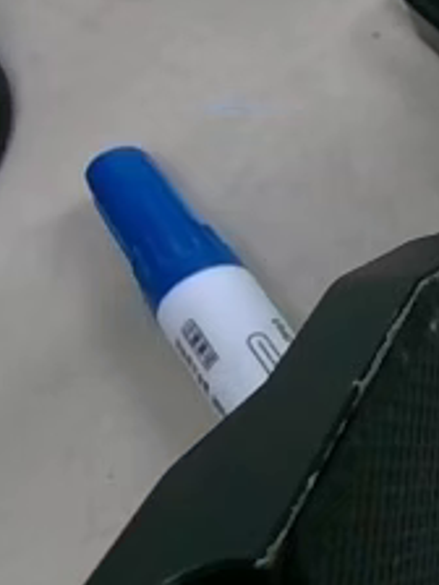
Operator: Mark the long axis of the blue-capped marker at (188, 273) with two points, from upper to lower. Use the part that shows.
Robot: (103, 153) and (268, 387)
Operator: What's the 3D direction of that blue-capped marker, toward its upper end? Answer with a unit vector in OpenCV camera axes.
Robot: [-0.41, -0.64, 0.65]
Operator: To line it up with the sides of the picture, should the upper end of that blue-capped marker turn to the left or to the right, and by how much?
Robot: Turn it 35° to the right
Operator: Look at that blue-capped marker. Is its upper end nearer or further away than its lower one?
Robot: Further away
